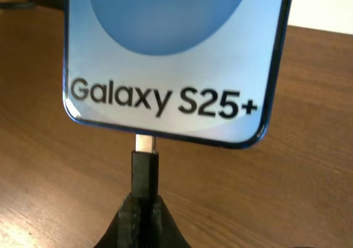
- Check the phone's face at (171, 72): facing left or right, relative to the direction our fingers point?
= left
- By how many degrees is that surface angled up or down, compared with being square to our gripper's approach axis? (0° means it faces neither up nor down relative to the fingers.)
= 16° up
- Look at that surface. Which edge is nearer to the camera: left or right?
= the right edge
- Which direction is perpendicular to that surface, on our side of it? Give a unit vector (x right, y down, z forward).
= x=-0.16, y=0.15, z=-0.98
